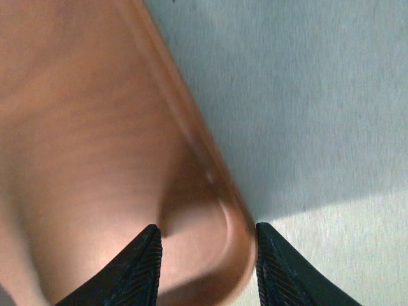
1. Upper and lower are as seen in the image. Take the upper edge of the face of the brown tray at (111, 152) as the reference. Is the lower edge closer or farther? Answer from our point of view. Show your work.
Normal (right, down, forward): x=-0.01, y=0.26, z=-0.97
Result: farther
